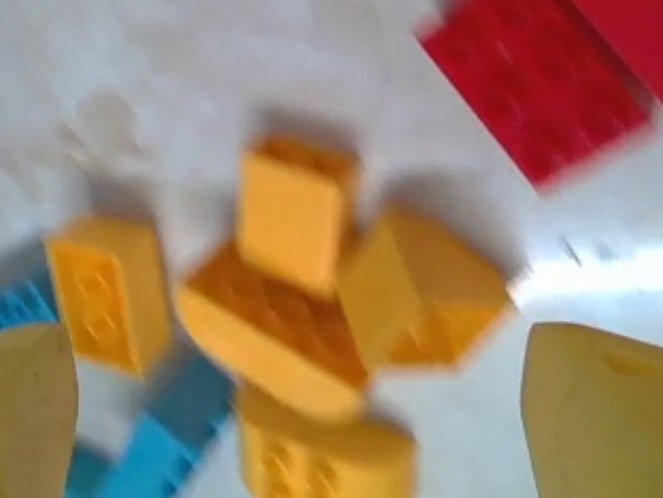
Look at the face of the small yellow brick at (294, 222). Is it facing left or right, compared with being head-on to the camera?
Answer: Left.
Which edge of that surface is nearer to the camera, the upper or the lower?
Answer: The upper edge.
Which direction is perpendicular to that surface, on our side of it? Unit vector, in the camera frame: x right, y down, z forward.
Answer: x=-0.42, y=0.49, z=-0.76
